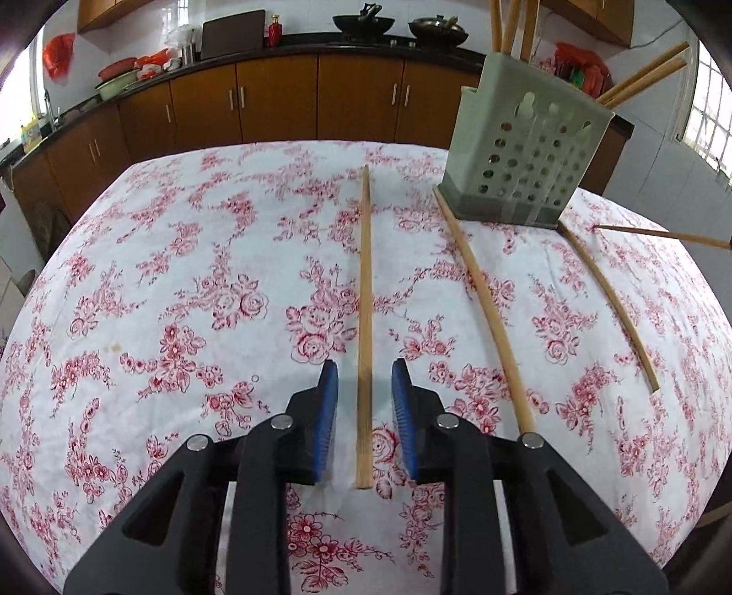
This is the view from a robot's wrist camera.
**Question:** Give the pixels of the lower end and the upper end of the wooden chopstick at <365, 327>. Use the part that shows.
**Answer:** <365, 488> and <365, 165>

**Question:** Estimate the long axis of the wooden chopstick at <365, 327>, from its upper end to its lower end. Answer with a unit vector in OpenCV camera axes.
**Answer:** x=0.00, y=0.78, z=-0.62

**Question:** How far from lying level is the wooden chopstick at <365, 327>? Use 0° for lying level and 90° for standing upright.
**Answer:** 0°

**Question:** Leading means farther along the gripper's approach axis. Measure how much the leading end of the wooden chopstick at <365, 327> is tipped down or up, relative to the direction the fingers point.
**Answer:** up by 36°

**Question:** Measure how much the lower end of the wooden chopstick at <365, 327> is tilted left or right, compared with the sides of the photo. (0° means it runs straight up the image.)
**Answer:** 0°

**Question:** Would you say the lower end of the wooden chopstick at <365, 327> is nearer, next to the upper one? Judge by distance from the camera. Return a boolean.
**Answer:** true

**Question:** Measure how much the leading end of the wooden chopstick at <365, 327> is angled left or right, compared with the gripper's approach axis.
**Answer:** 0°

